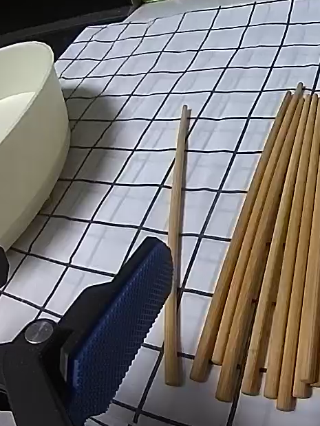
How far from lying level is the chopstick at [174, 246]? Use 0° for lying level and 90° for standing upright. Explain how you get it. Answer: Ends: upper [186, 105]; lower [174, 385]
Axis, lower to upper (right, down, forward): [0.09, -0.76, 0.64]
Up: [-0.38, -0.63, -0.67]
Result: 1 degree.
